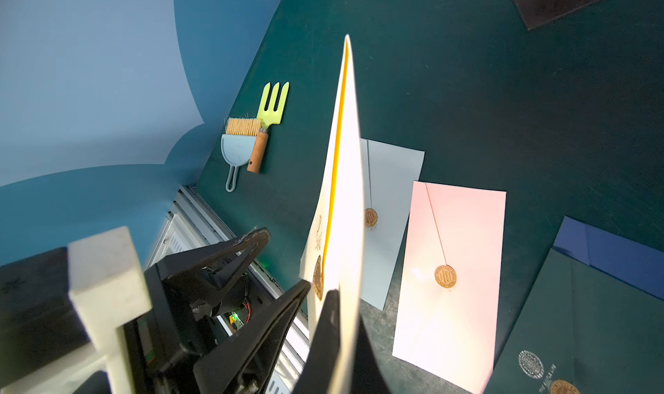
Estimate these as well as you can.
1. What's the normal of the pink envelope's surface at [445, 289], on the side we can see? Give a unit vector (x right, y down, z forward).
[-0.46, -0.11, -0.88]
